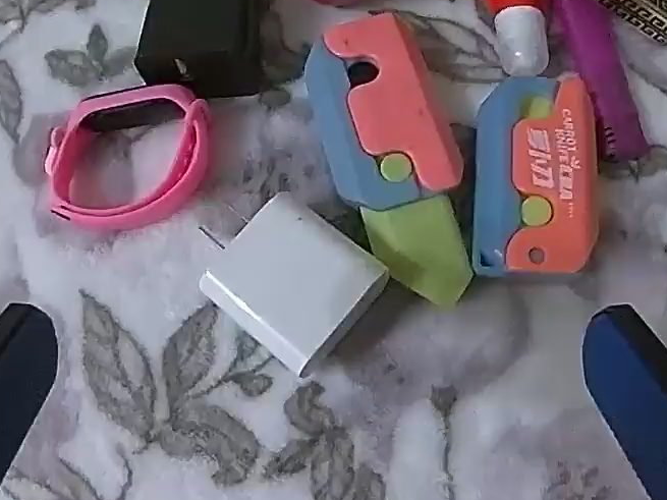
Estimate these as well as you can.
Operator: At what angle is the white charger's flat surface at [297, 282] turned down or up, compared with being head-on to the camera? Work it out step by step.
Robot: Normal (right, down, forward): x=-0.06, y=-0.25, z=-0.97
Result: 12 degrees up
